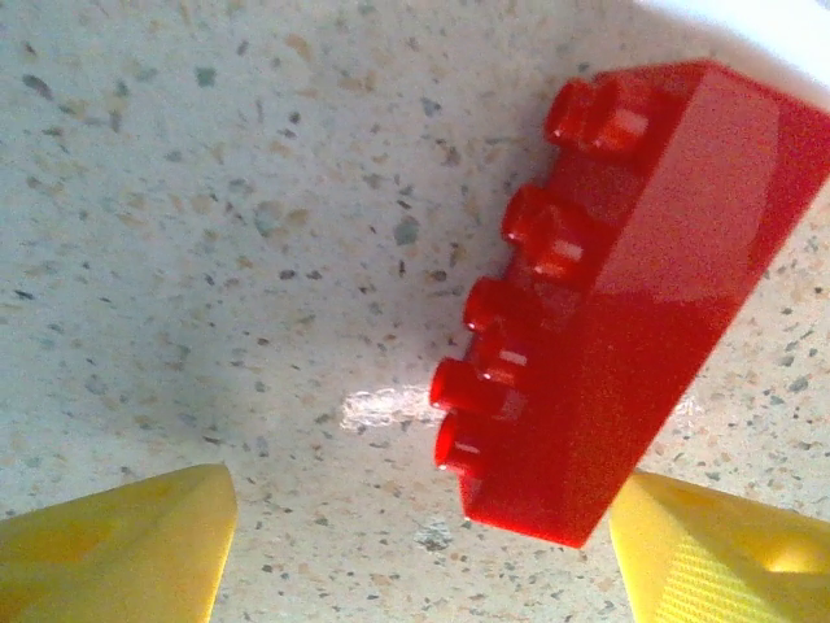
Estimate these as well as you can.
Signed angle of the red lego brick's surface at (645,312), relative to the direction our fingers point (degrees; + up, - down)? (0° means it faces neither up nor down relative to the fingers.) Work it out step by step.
Normal (right, down, forward): (-0.05, 0.39, -0.92)
Fingers: (0.02, -0.46, 0.89)
Result: 4

